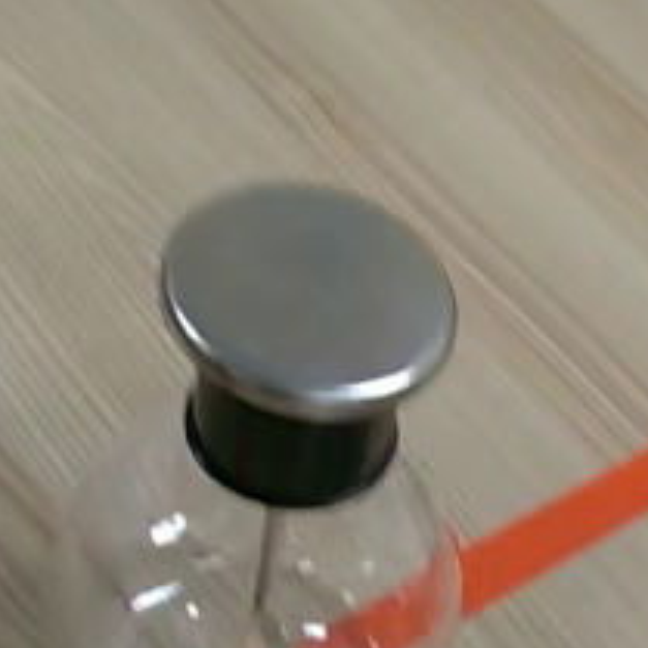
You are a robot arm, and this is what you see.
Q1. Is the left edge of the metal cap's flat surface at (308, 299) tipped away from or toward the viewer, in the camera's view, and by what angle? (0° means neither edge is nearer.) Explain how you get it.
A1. Normal (right, down, forward): [0.09, -0.67, -0.73]
Result: toward by 7 deg

